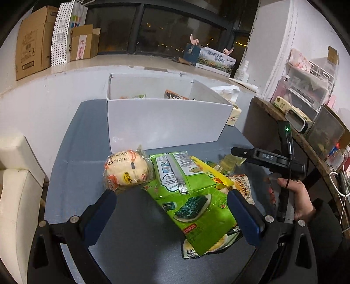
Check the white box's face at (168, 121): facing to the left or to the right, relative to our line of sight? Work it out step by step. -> Normal (right, down, forward): (0.39, 0.66, -0.64)
Result: To the right
